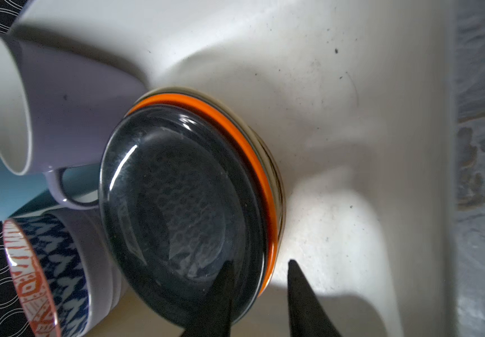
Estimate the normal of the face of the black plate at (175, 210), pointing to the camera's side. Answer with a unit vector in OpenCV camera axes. (-0.39, 0.12, -0.91)
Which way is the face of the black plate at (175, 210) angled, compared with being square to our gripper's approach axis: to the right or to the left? to the left
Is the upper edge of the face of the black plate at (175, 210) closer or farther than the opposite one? closer
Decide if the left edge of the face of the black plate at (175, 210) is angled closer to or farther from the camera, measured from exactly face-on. farther from the camera
